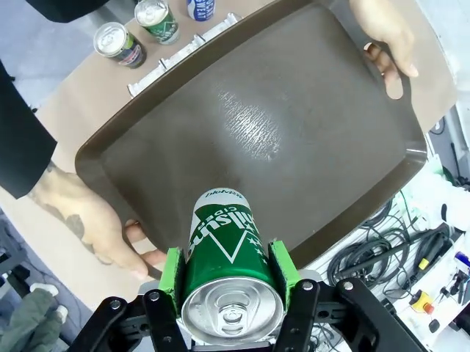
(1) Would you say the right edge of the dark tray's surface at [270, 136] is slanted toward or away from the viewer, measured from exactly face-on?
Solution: away
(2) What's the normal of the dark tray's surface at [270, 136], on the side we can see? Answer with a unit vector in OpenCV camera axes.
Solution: x=0.08, y=0.22, z=-0.97
